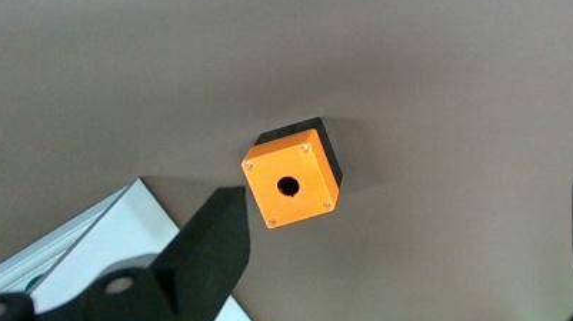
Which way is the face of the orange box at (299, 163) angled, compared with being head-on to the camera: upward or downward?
down
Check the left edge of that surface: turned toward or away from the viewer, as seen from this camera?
away
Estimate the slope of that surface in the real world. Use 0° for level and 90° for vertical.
1°
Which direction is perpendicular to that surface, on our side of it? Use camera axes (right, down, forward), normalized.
(-0.21, 0.44, -0.87)
